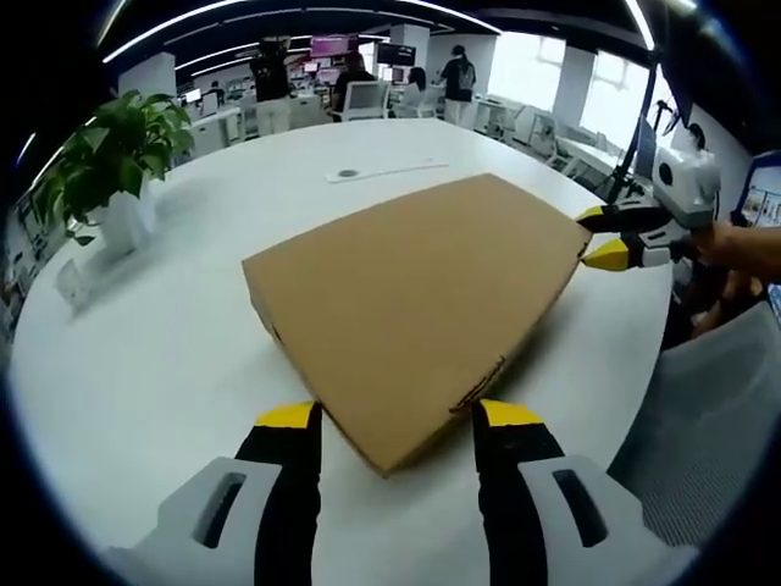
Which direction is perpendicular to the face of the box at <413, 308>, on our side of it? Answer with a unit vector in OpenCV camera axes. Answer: x=0.06, y=-0.64, z=-0.76
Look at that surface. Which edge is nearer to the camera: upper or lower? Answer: lower
